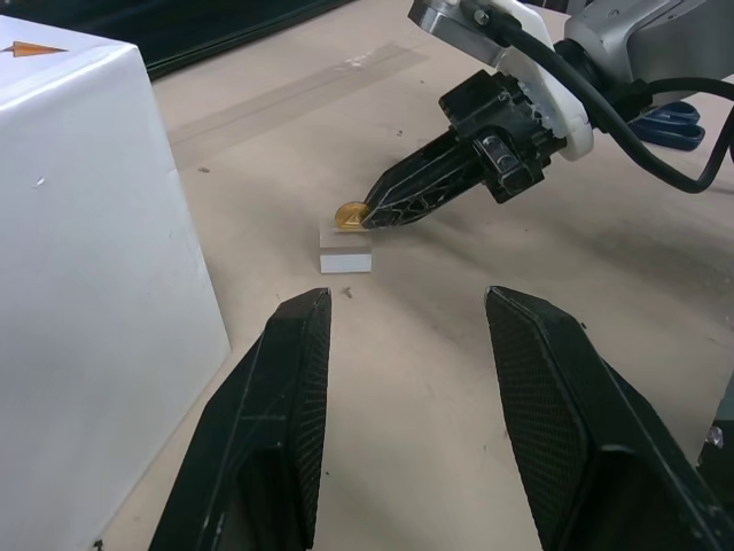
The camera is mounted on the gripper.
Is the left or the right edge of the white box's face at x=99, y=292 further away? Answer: Right
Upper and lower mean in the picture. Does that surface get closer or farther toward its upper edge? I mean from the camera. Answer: Closer
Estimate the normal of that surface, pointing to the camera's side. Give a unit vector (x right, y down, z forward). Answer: (0.92, 0.28, -0.27)
